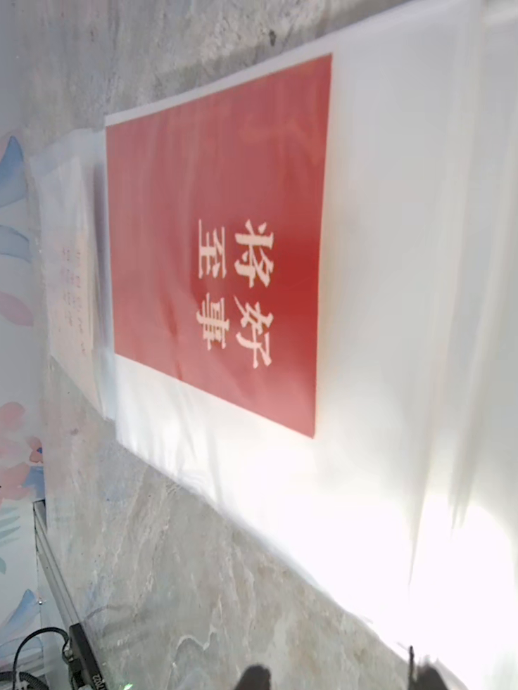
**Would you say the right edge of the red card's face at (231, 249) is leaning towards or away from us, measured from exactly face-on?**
towards us

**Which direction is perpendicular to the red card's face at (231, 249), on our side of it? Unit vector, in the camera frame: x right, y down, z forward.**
(-0.81, 0.05, -0.58)

